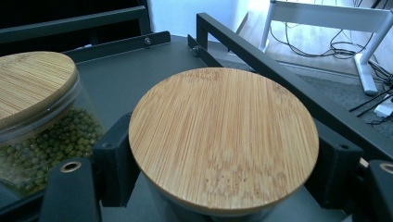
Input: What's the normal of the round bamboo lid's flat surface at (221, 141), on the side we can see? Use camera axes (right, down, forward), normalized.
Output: x=0.00, y=-0.71, z=-0.70
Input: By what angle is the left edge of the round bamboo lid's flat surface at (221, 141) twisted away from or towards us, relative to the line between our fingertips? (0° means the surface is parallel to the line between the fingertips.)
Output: 1° away
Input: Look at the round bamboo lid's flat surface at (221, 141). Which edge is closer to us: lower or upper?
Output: Lower
